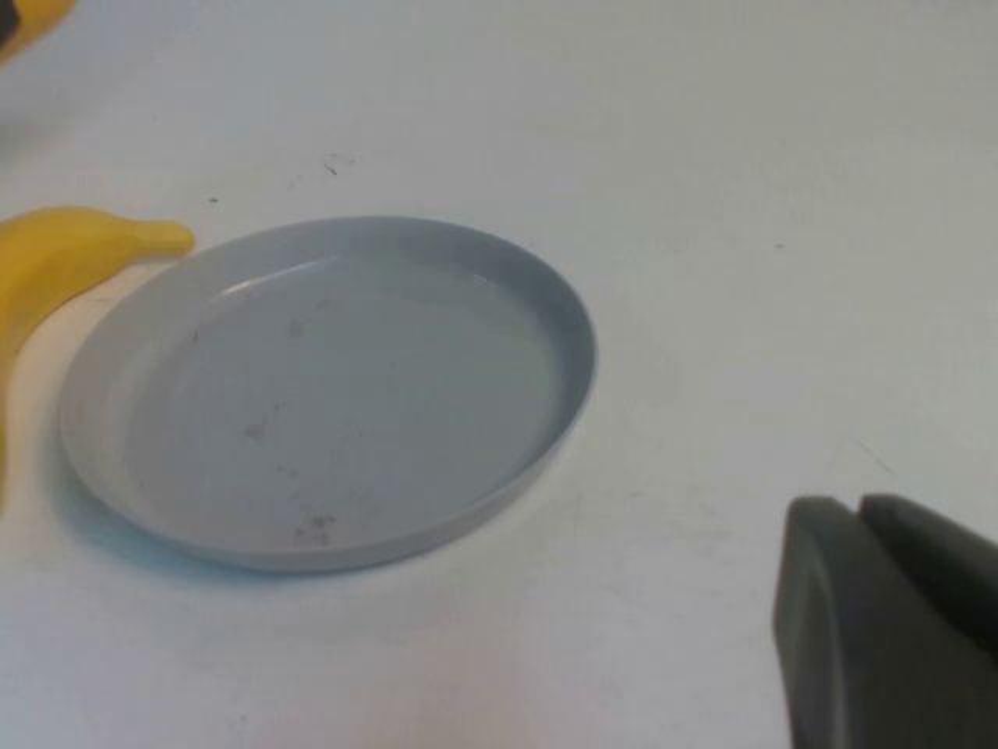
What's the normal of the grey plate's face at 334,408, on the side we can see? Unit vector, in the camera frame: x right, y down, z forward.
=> x=0.00, y=-0.75, z=-0.66
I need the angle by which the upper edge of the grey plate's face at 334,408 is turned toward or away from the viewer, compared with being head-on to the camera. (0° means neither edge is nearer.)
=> Away by 47 degrees.
